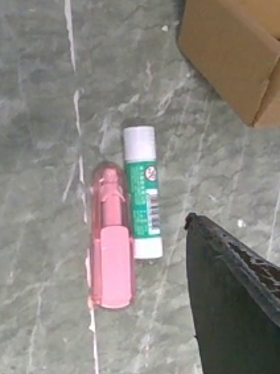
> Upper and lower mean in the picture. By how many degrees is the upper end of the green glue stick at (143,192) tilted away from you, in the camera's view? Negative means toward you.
1
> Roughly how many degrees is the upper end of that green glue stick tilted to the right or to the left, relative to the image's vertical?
Left by 5°.
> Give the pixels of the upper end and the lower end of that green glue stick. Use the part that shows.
(138,126) and (149,258)
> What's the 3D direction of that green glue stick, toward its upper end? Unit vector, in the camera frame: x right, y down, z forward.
x=-0.08, y=-1.00, z=0.03
